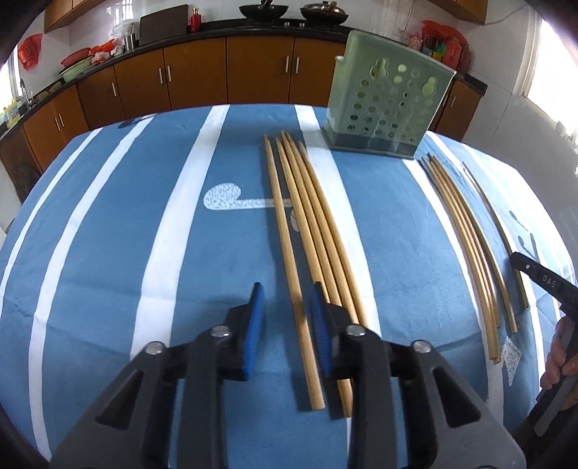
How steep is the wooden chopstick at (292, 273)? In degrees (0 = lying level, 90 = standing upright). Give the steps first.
Ends: lower (318, 409); upper (266, 135)
Axis, upper to lower (right, down, forward): x=0.16, y=0.81, z=-0.57
Up: x=0.09, y=-0.59, z=-0.80
Result: 0 degrees
